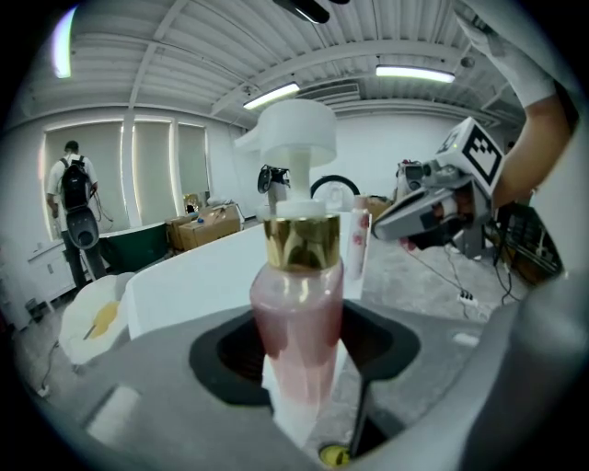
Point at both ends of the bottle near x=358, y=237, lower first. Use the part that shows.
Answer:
x=353, y=279 and x=360, y=195
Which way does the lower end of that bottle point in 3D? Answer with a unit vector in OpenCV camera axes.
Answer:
[0.03, 0.96, 0.27]
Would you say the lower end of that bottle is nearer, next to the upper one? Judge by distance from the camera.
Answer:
no
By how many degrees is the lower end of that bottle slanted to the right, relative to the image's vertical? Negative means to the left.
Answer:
-5
